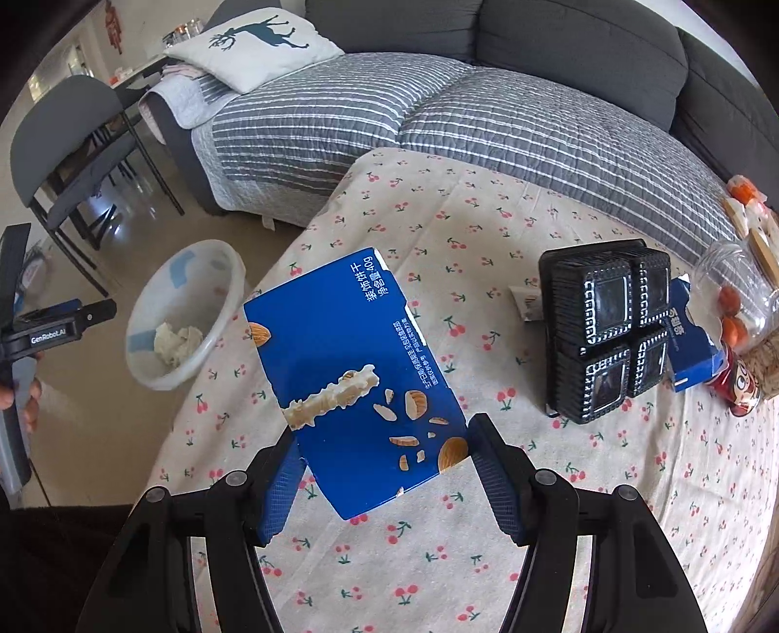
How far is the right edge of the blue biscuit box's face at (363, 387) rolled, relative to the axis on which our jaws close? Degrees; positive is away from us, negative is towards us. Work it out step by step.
Normal (right, down, forward): x=0.06, y=-0.31, z=-0.95
Line between the fingertips: x=1.00, y=0.00, z=-0.01
Result: 4
